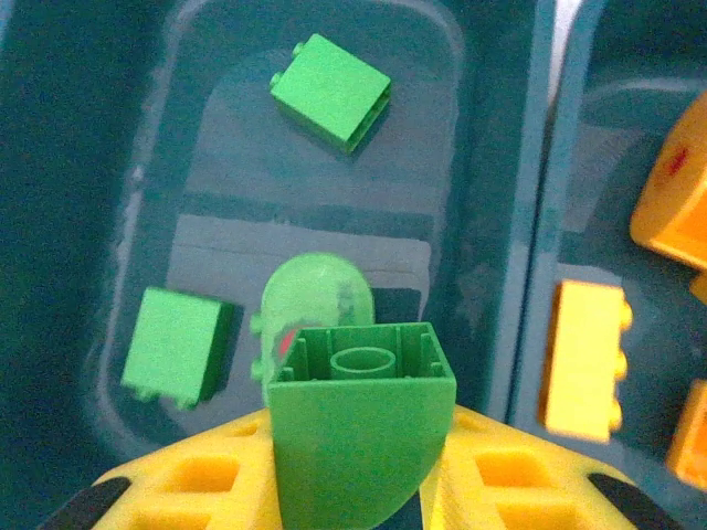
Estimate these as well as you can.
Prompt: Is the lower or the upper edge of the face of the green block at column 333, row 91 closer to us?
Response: the lower edge

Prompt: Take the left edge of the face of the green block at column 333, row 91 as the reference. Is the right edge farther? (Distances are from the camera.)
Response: no

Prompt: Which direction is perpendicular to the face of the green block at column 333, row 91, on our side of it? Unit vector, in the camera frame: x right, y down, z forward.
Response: x=-0.08, y=-0.13, z=-0.99

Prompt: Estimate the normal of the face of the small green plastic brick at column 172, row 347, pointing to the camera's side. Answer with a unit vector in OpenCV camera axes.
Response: x=-0.07, y=-0.12, z=-0.99

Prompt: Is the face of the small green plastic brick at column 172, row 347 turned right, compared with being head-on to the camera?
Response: no

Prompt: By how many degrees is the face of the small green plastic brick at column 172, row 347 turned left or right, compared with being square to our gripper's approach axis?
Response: 5° left

